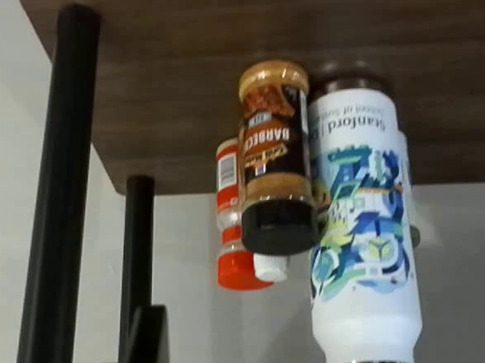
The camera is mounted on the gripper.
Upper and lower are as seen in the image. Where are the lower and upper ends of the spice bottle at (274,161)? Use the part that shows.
(281,255) and (268,61)
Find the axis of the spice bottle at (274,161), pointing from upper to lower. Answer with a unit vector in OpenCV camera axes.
[0.04, 0.88, -0.47]
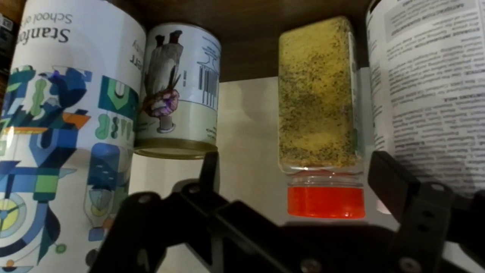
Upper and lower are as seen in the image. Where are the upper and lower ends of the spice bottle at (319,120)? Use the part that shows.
(314,21) and (323,217)
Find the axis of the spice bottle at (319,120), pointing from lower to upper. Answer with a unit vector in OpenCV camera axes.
[0.01, -0.98, 0.20]
